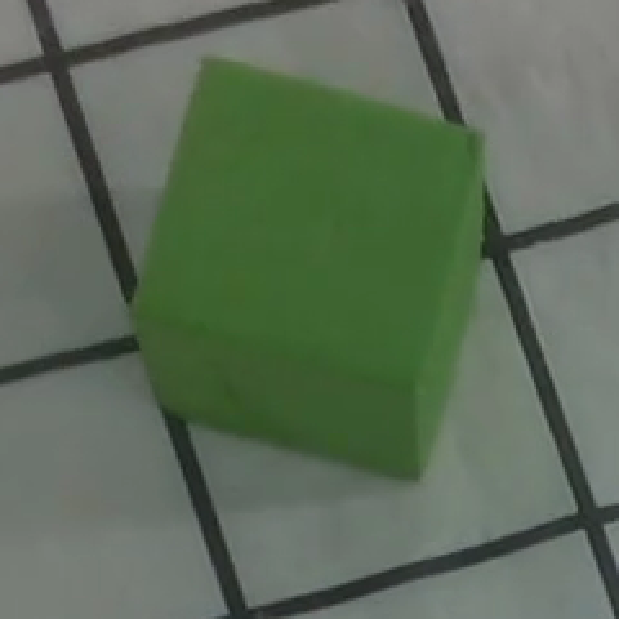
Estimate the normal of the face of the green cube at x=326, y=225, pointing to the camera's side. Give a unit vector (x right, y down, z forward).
x=-0.07, y=-0.38, z=-0.92
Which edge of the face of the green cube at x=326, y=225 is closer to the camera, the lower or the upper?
The lower edge
